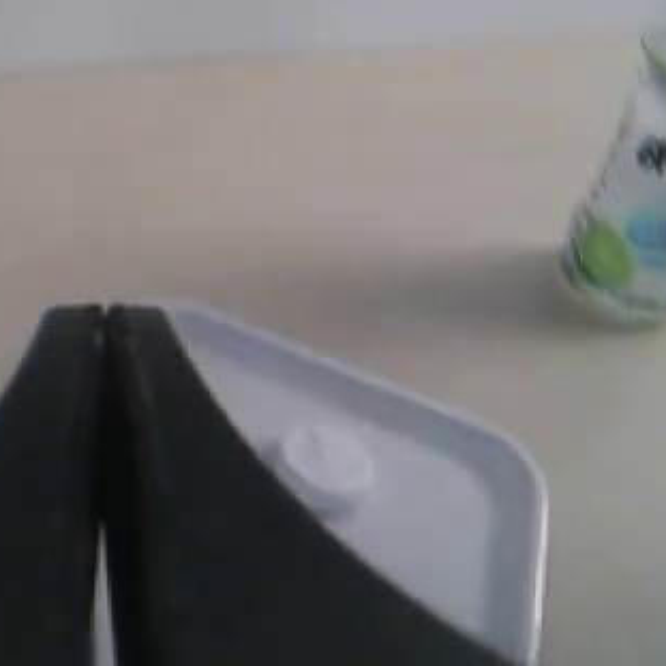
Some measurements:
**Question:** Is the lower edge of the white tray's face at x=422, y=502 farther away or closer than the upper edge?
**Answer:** closer

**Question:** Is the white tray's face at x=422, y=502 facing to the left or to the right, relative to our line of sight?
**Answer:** to the right

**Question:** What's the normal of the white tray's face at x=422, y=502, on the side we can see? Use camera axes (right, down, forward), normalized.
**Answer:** x=0.23, y=-0.74, z=-0.63

